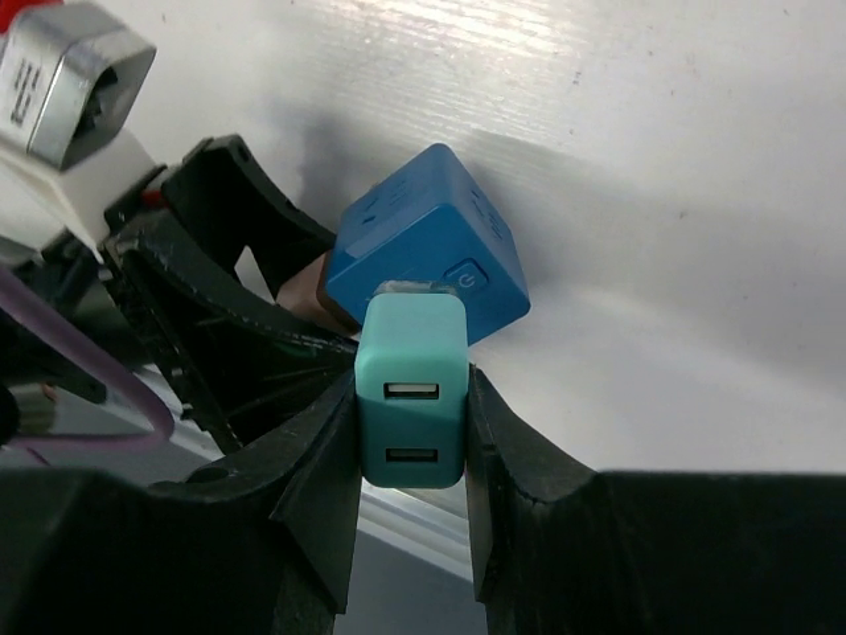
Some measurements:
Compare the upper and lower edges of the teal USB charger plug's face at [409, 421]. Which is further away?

lower

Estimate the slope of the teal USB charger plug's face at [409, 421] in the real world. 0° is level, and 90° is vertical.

20 degrees

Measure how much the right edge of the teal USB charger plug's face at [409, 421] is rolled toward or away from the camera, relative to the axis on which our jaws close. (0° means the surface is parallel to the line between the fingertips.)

away by 1 degree

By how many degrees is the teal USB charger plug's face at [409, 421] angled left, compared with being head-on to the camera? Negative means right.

3

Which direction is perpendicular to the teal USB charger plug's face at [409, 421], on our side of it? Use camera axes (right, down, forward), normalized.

(-0.02, 0.41, -0.91)

